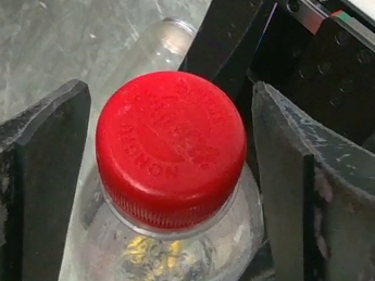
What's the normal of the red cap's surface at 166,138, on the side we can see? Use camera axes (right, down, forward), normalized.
[0.13, -0.36, -0.92]
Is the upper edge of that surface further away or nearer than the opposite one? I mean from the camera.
Further away.
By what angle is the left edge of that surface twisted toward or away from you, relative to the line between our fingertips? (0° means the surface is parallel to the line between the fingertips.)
Toward me by 8 deg.
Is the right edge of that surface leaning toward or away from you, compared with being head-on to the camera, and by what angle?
Away from me by 6 deg.
